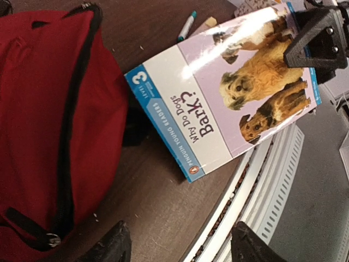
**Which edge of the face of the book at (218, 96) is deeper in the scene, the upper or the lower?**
The lower edge.

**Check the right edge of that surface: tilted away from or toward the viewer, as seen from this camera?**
Away from the viewer.

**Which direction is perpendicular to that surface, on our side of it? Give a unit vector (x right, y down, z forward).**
x=0.12, y=0.33, z=-0.94

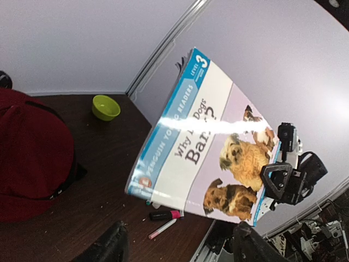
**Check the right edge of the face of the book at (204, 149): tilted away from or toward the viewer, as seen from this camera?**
Away from the viewer.

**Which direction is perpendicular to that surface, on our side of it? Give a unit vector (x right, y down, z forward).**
x=0.54, y=0.04, z=-0.84

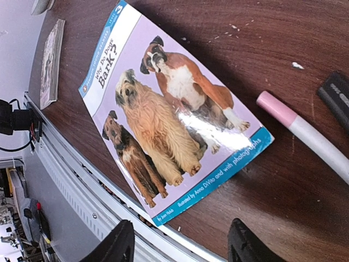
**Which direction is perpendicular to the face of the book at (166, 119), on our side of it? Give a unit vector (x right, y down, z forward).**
x=-0.63, y=0.13, z=-0.76

